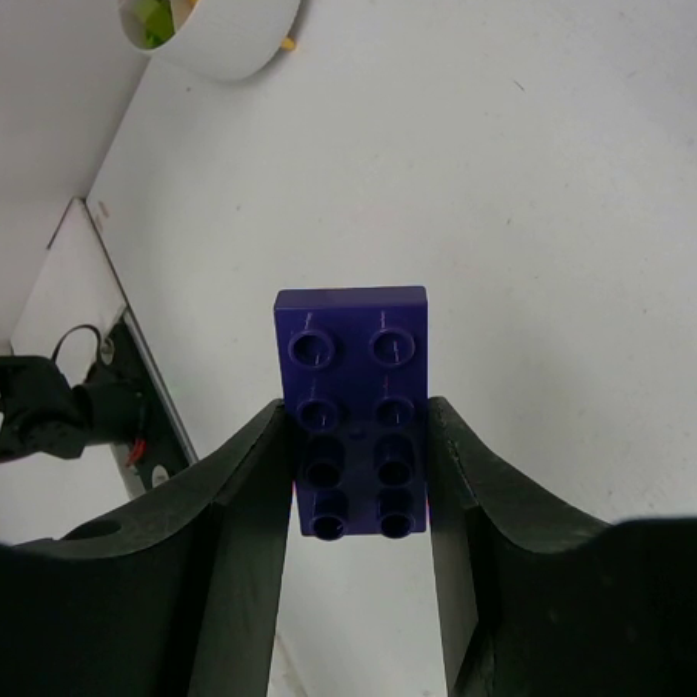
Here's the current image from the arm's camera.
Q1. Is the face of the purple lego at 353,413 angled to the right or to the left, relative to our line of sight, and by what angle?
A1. 1° to the left

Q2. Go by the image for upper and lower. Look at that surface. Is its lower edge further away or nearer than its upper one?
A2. further away

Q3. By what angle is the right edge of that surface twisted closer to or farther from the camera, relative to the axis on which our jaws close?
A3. 2° farther from the camera

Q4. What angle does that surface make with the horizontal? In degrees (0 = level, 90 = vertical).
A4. 47°

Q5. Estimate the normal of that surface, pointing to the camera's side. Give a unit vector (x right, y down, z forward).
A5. [-0.02, 0.42, -0.91]

